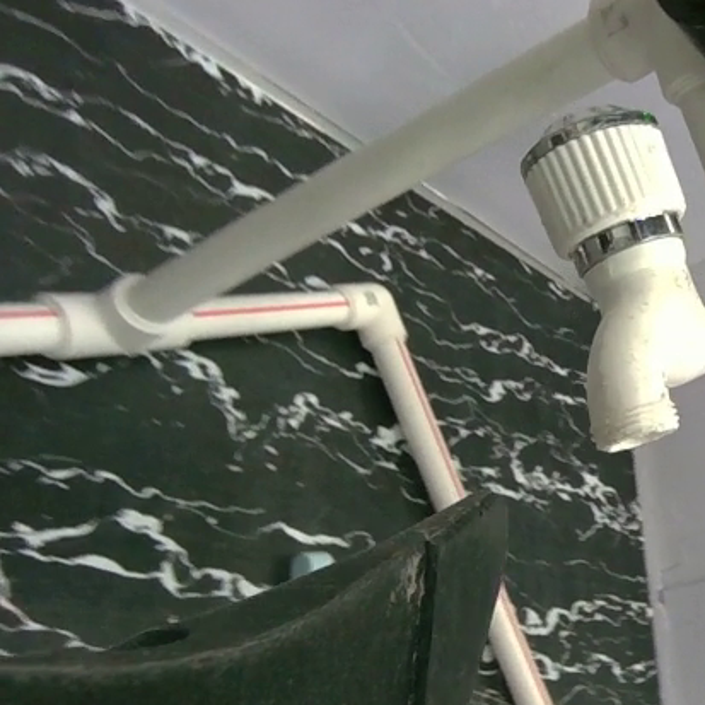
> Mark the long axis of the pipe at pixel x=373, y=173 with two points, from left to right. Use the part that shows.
x=114, y=320 and x=601, y=46
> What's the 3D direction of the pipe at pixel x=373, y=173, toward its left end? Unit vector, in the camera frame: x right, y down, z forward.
x=-0.64, y=0.33, z=0.69
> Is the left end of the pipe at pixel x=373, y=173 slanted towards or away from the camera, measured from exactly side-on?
Away.
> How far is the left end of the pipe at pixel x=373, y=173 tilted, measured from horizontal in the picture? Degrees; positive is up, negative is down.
-29
